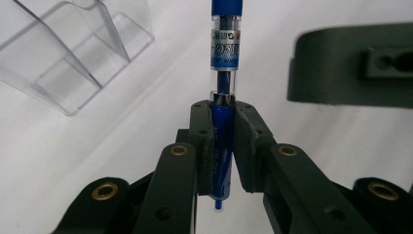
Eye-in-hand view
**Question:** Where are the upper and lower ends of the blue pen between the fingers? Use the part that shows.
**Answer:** (226, 0) and (220, 211)

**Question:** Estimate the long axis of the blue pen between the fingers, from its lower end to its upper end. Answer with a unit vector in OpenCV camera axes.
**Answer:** (0.01, -0.98, -0.19)

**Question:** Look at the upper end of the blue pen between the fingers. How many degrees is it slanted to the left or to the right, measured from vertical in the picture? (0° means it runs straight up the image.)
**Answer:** To the right by 1°.

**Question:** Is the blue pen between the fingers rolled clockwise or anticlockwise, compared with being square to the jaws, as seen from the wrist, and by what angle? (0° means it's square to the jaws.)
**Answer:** Clockwise by 1°.

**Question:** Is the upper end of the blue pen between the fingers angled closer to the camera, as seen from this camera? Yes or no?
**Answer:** Yes.

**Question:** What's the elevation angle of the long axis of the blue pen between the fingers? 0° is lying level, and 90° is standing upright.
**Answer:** 27°.

